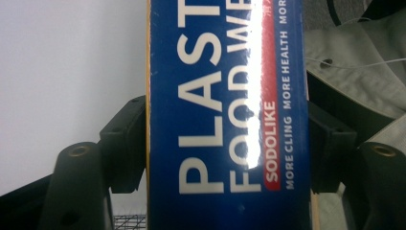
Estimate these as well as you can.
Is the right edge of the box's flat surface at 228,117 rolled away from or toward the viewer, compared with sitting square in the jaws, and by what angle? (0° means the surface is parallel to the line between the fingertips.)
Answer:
away by 2°
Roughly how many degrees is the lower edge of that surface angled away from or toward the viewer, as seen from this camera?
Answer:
toward by 5°
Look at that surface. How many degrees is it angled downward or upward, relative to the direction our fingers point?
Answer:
up by 23°
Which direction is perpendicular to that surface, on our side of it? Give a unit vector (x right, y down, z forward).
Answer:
(0.03, -0.09, -1.00)
